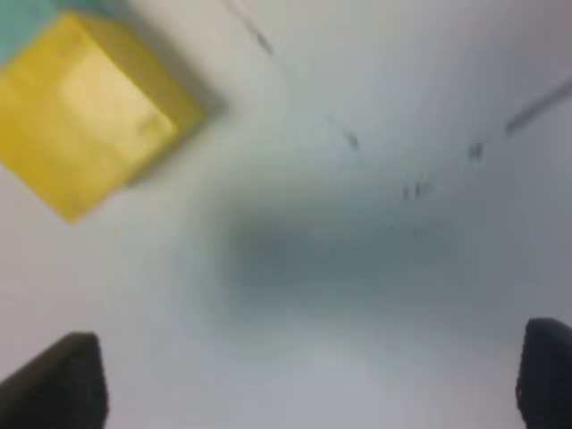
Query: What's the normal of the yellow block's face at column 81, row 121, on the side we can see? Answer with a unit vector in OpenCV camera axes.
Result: [0.04, 0.27, -0.96]
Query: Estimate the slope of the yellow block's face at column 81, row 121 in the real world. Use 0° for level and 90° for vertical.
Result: 3 deg
